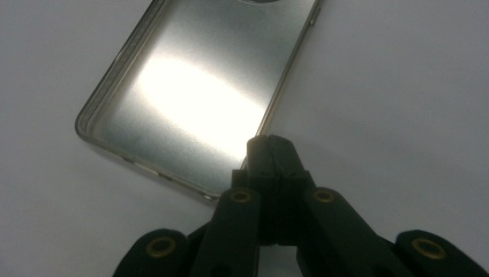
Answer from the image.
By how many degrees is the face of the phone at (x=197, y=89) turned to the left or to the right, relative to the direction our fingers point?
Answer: 2 degrees left
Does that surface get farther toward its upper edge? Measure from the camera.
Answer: yes
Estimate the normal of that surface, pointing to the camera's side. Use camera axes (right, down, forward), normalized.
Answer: (-0.02, -0.26, -0.97)
